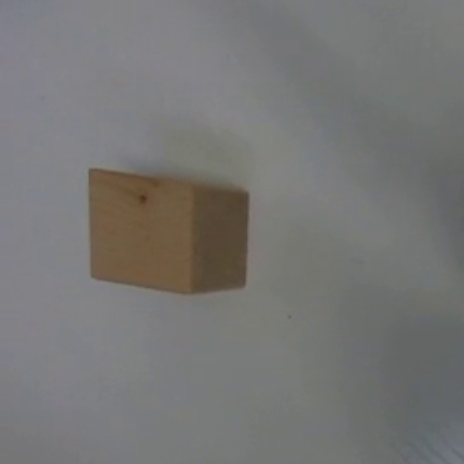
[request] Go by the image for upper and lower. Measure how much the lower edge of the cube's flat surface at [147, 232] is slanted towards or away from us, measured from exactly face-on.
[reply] 1 degree away
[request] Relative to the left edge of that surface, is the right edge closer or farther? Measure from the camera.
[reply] closer
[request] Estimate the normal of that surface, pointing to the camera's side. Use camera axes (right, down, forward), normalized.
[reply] [-0.47, 0.00, -0.88]
